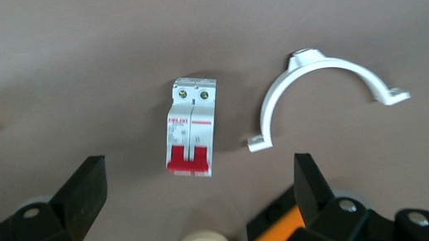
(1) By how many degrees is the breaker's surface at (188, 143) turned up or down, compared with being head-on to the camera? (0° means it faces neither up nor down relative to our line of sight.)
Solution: down by 9 deg
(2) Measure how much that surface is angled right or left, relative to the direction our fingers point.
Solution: right by 3 deg
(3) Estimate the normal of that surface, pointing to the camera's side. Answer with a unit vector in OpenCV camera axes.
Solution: [0.03, 0.10, -0.99]
